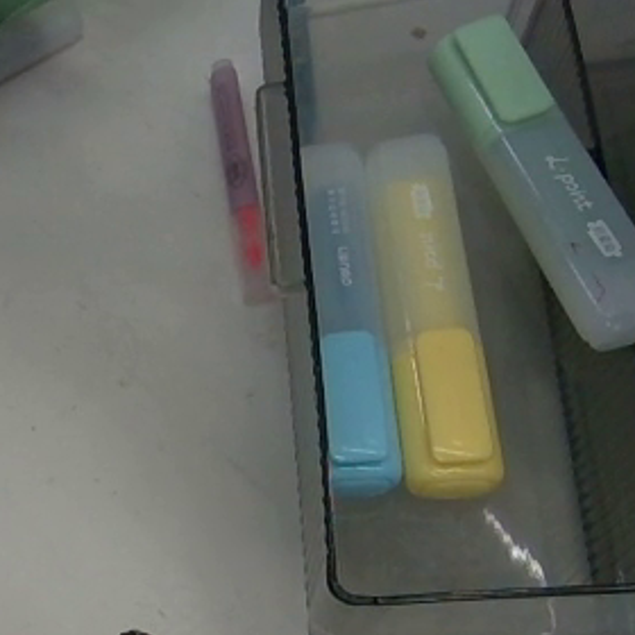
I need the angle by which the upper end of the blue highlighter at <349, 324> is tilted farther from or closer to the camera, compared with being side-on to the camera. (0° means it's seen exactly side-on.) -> 35° farther
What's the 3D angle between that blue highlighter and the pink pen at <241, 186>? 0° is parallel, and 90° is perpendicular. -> 6°
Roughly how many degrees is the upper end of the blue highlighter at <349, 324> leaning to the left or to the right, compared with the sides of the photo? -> 6° left
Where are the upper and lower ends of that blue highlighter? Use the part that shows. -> <330, 140> and <367, 496>
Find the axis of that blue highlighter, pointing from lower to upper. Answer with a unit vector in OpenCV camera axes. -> (-0.10, -0.81, 0.57)
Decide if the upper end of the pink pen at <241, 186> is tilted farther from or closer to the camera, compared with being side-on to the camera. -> Farther
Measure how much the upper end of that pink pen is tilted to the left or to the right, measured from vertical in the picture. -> 9° left
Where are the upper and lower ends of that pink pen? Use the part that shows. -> <221, 60> and <260, 303>
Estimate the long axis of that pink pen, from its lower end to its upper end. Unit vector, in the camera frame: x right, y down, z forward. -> (-0.18, -0.85, 0.50)
